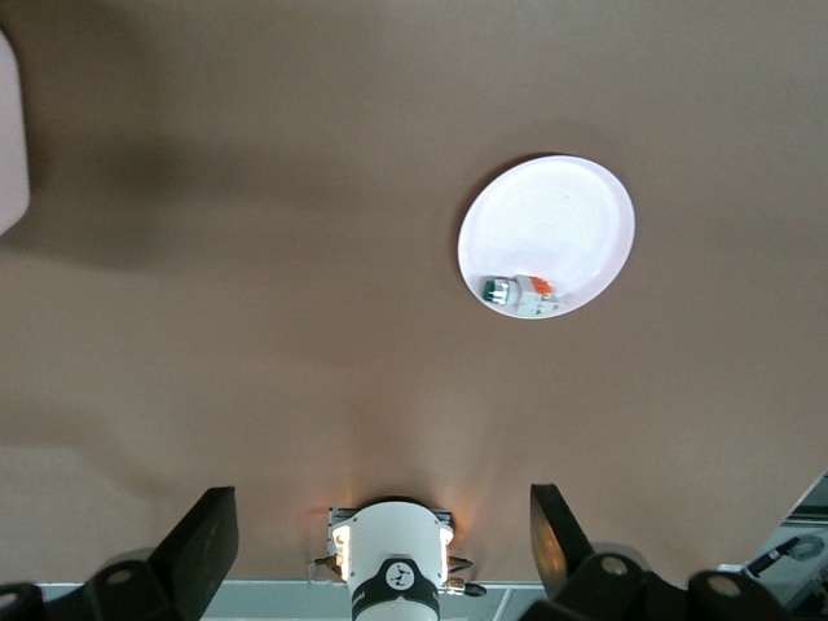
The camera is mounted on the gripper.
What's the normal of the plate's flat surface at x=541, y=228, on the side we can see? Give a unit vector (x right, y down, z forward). x=0.06, y=0.53, z=-0.85
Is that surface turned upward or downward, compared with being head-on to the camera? Down
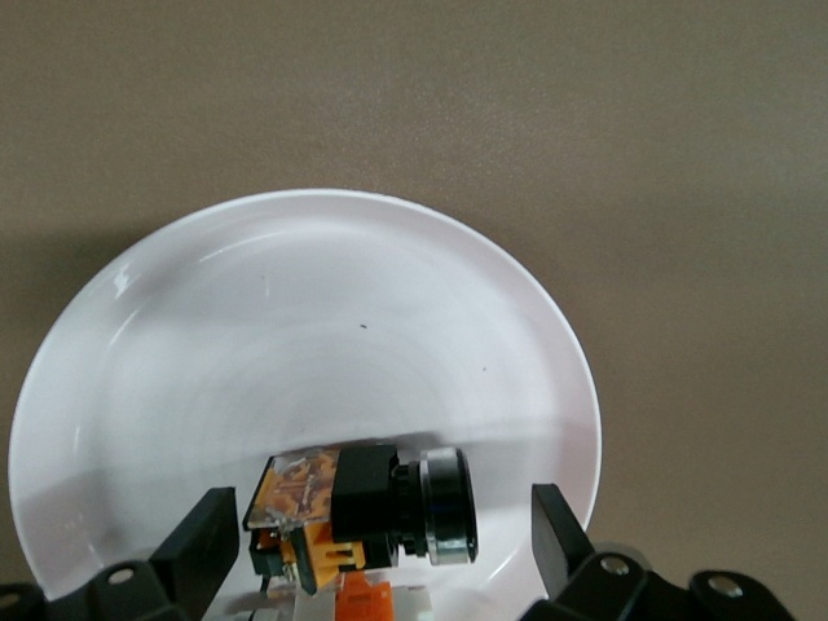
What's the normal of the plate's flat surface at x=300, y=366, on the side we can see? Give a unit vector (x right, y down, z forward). x=0.15, y=0.22, z=-0.96
